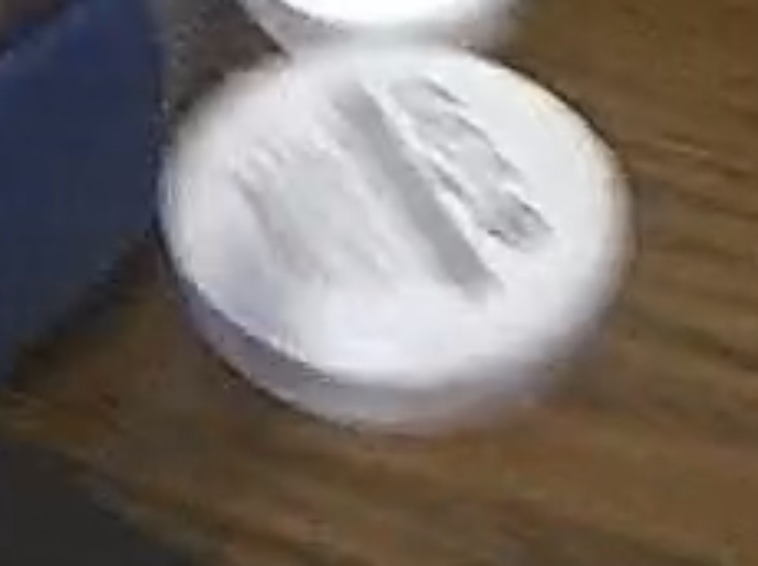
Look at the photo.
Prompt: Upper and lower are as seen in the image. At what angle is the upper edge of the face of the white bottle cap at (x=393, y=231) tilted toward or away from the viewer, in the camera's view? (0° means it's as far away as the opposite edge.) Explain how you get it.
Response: Normal (right, down, forward): (-0.01, -0.57, -0.82)
Result: 36° away.

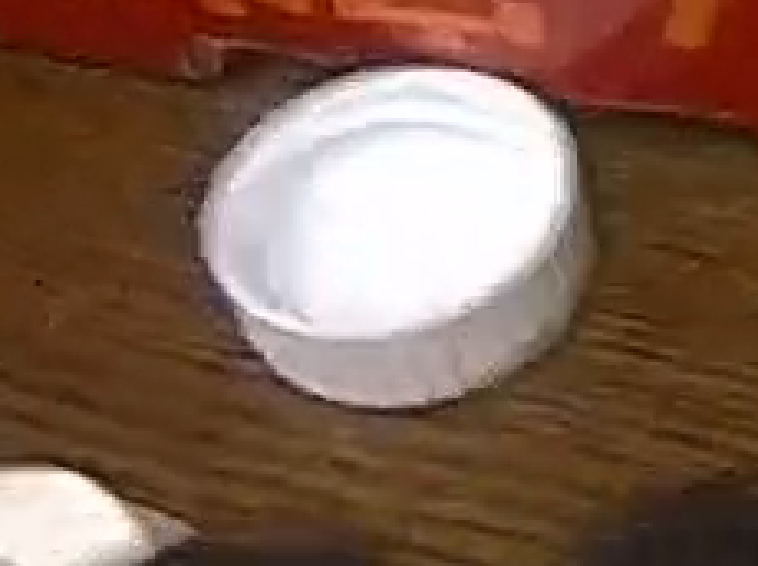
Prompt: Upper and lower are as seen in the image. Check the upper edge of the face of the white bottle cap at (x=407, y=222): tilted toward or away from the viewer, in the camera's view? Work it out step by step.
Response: Normal (right, down, forward): (-0.36, -0.63, -0.69)
Result: Away.

